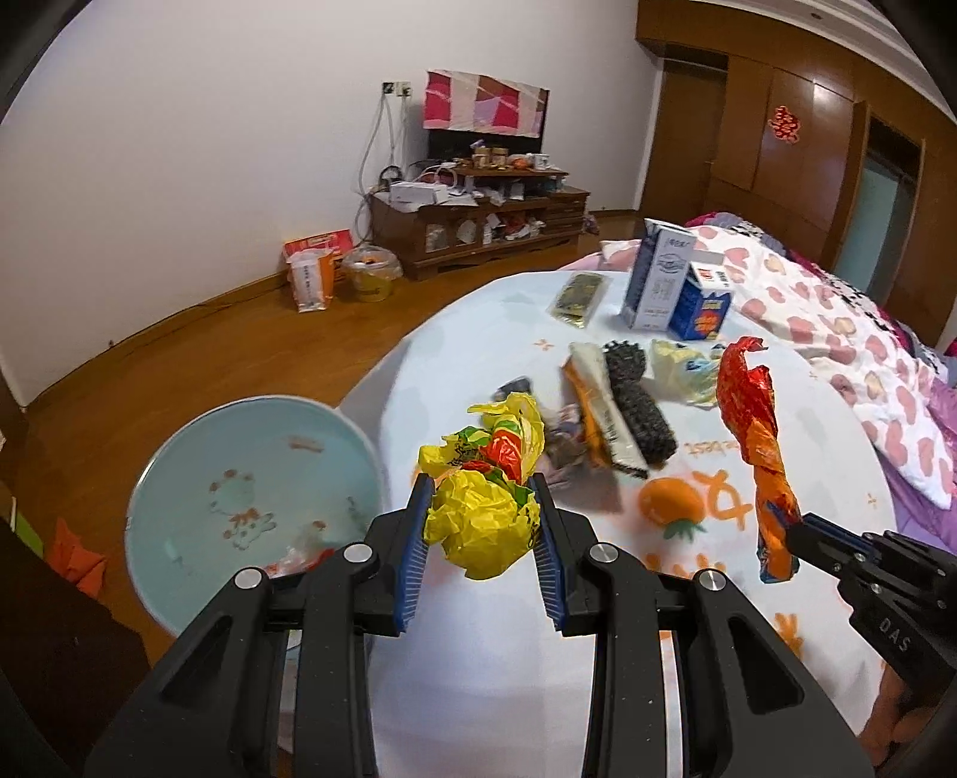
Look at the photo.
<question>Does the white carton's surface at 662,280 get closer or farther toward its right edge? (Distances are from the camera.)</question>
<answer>Farther.</answer>
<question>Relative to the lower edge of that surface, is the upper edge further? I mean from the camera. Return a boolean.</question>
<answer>False</answer>
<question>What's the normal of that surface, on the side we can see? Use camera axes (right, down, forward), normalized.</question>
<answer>x=0.12, y=0.64, z=-0.76</answer>
